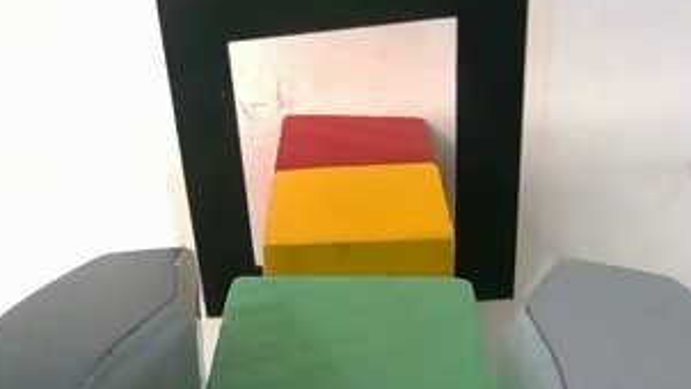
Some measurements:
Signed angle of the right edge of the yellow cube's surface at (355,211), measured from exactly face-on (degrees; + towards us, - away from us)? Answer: 4
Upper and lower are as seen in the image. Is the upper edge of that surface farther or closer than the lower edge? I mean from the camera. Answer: farther
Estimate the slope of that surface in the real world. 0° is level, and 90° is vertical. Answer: 88°
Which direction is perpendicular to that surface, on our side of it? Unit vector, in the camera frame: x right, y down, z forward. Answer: x=-0.04, y=-0.90, z=-0.44
